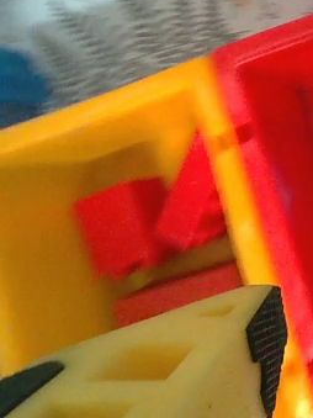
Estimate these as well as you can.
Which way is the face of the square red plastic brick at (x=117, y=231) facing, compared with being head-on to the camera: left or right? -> Left
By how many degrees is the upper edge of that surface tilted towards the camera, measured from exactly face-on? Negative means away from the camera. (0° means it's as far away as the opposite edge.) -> 11
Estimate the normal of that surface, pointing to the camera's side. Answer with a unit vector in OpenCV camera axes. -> x=-0.51, y=0.12, z=-0.85
